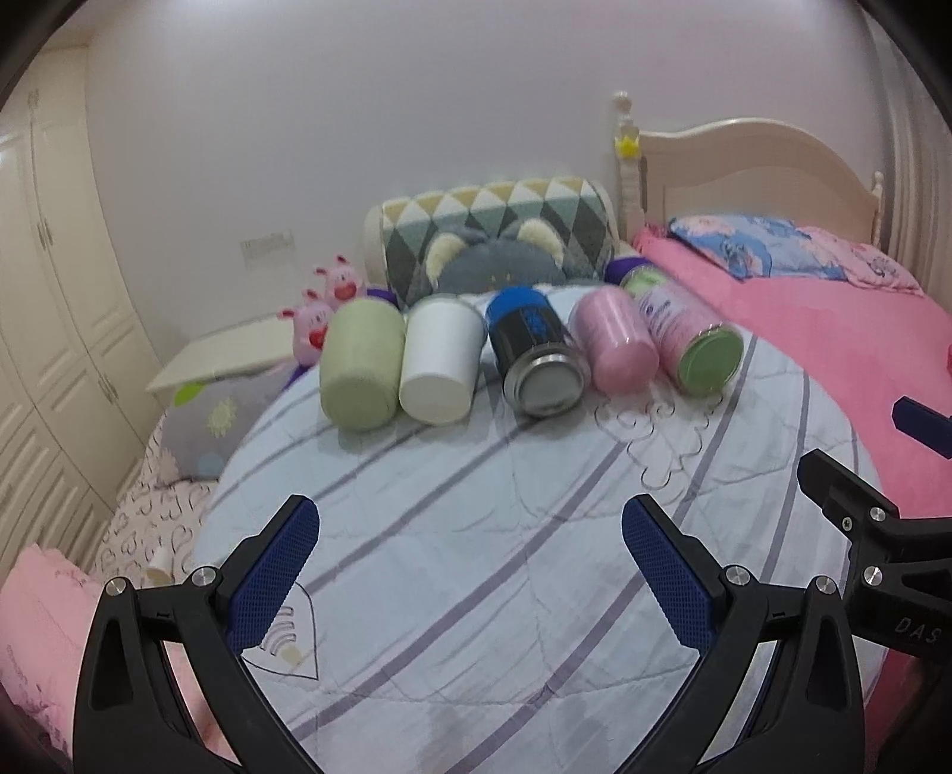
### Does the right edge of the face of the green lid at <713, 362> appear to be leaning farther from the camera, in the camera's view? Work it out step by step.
Normal (right, down, forward): [0.08, 0.57, -0.81]
Result: Yes.

